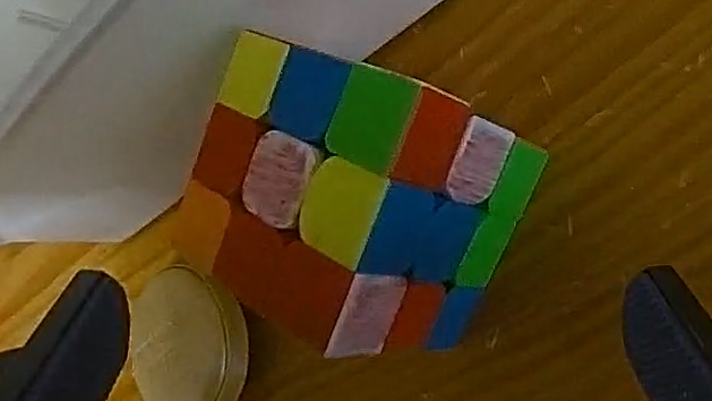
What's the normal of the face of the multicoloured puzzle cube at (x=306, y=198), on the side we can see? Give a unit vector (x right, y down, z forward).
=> x=-0.62, y=-0.11, z=-0.78
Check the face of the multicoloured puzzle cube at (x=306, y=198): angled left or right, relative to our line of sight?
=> left
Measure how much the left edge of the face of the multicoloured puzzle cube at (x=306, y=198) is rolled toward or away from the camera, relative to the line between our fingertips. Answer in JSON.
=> {"direction": "away", "degrees": 36}
